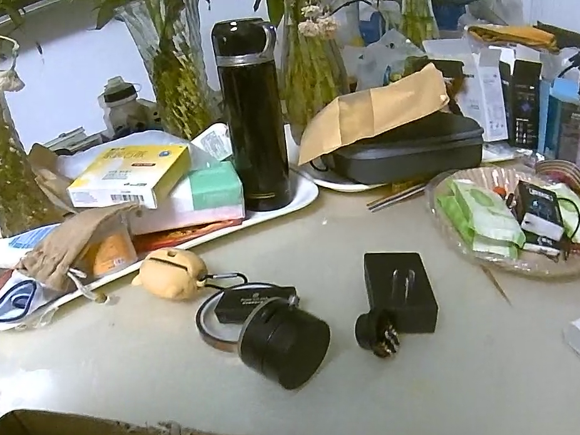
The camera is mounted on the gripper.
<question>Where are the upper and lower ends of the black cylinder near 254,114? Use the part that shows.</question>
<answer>240,19 and 267,211</answer>
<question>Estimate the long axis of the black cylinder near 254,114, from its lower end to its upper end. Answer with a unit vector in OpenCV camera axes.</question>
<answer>(-0.07, -0.89, -0.46)</answer>
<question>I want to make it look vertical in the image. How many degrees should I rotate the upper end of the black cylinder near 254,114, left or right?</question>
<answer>Turn it right by 8 deg</answer>
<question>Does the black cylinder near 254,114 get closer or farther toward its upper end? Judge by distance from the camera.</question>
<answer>Closer</answer>
